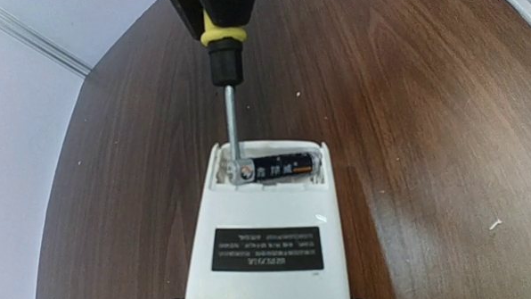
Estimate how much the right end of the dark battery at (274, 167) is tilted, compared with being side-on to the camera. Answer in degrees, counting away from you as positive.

10

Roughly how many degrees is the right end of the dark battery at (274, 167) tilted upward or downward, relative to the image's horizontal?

7 deg up

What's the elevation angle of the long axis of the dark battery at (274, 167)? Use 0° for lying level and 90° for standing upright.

39 deg

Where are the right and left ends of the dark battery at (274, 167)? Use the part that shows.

(320, 161) and (227, 173)

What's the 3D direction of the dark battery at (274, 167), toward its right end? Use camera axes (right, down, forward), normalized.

[0.98, -0.12, 0.15]

